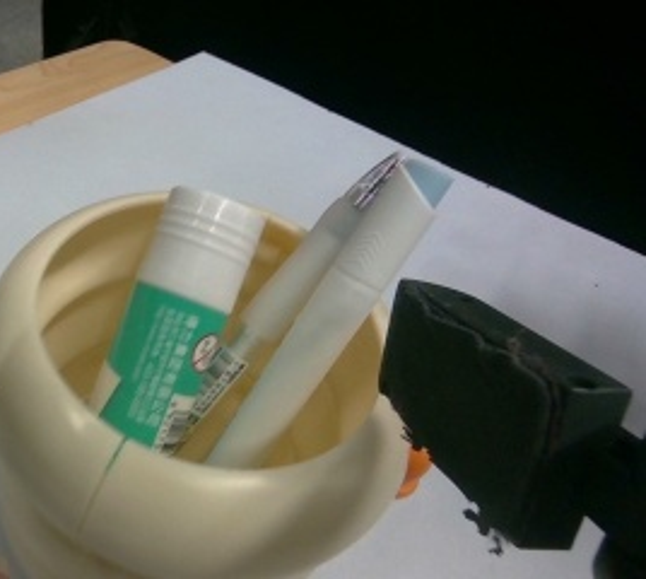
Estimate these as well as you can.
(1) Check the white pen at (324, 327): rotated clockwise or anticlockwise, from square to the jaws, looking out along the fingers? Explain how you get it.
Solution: Ends: upper (433, 168); lower (223, 473)
Axis, lower to upper (right, down, forward): (0.54, -0.84, 0.01)
Fingers: (-0.32, -0.30, 0.90)
Result: Clockwise
